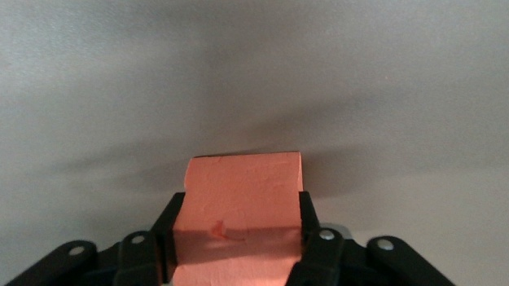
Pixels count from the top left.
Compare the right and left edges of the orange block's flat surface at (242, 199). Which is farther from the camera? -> left
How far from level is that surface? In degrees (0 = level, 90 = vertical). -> 84 degrees
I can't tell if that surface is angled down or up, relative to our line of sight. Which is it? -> up
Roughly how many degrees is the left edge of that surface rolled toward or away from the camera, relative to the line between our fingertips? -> 4 degrees away
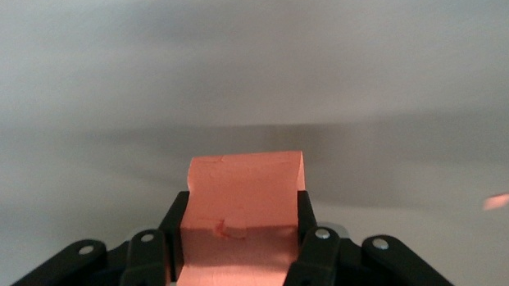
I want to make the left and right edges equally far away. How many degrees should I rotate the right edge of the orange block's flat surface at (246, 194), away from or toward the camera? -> turn it 7 degrees away from the camera
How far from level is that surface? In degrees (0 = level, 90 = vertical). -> 76 degrees
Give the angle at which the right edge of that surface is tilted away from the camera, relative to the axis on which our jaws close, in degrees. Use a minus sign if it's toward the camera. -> -3
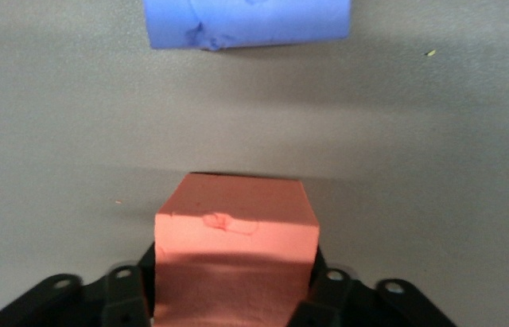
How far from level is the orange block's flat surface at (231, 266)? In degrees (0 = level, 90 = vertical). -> 8 degrees
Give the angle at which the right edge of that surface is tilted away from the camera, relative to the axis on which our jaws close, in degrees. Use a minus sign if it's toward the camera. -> 1
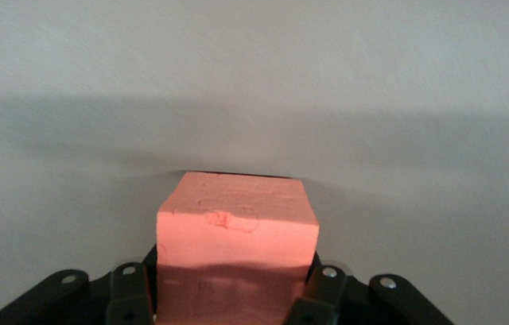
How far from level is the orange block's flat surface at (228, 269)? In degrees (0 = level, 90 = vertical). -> 9 degrees
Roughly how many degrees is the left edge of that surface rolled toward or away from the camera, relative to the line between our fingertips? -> 2 degrees toward
